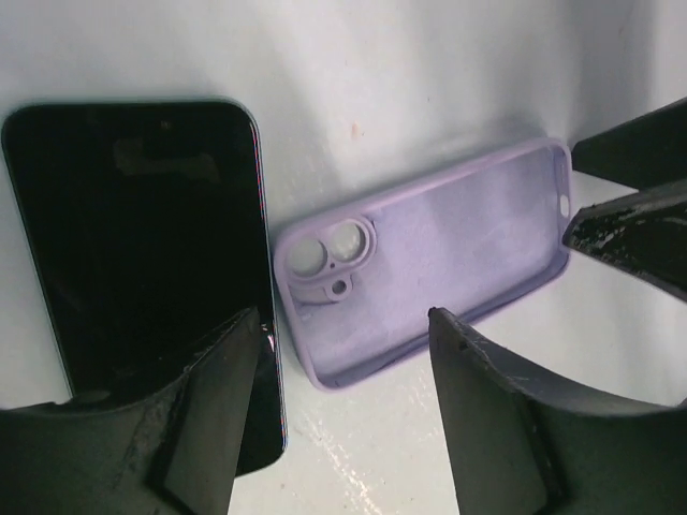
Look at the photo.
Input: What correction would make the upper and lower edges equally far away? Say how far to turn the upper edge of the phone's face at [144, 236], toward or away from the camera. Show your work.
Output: Normal (right, down, forward): (0.42, 0.25, -0.88)
Result: turn it 12 degrees away from the camera
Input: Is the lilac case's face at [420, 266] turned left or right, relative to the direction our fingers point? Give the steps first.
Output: Normal (right, down, forward): (0.41, 0.25, -0.88)
Fingers: (0.00, -0.77, 0.64)
Result: right
